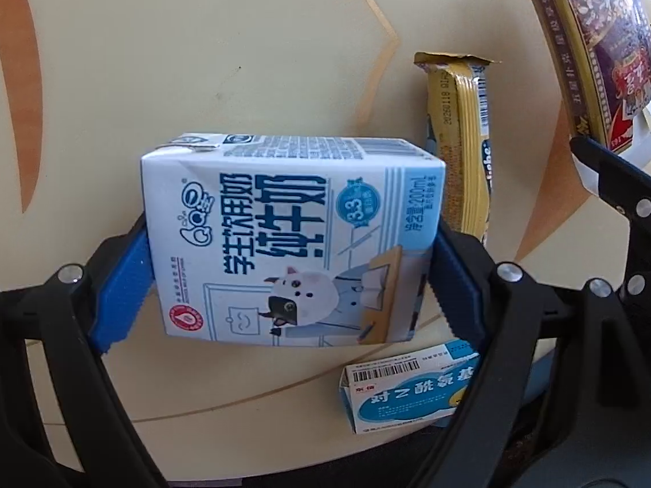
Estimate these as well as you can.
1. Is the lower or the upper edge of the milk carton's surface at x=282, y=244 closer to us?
The upper edge.
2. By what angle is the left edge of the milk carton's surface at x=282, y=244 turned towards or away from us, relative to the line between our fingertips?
1° away from us.
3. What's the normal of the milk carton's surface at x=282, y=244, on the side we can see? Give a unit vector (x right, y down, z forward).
[0.08, 0.44, -0.89]
